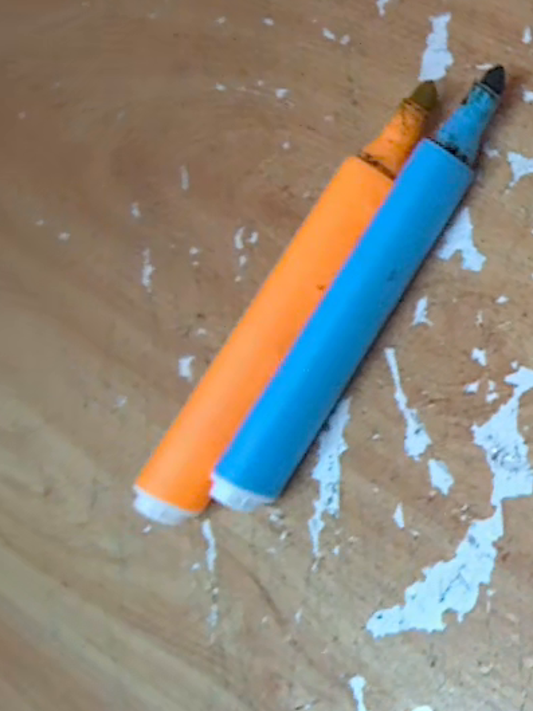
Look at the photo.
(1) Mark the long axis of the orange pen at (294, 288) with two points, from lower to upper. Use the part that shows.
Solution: (145, 517) and (429, 81)
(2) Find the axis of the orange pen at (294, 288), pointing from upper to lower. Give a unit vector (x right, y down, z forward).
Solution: [-0.51, 0.85, 0.12]
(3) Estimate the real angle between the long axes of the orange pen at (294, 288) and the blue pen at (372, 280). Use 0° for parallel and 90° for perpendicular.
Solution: 1°
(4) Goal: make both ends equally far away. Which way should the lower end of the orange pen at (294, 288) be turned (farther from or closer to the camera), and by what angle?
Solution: Turn it 3° closer to the camera
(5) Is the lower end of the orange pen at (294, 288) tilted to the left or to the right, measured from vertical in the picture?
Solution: Left
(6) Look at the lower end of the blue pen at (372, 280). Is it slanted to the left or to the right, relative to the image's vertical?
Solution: Left
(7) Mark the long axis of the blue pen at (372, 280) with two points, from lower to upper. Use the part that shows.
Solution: (232, 508) and (502, 69)
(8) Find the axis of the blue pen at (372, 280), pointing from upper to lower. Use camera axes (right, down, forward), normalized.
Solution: [-0.49, 0.86, 0.14]
